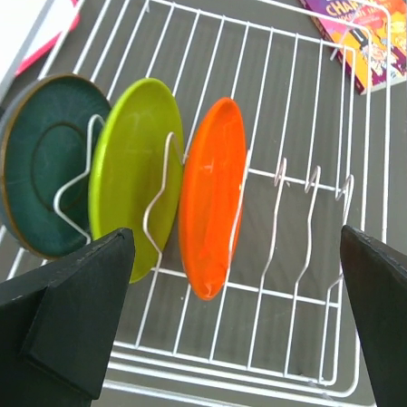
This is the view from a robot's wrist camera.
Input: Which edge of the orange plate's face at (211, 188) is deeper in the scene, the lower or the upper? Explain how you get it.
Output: Normal (right, down, forward): (0.94, 0.13, -0.31)
Result: The lower edge.
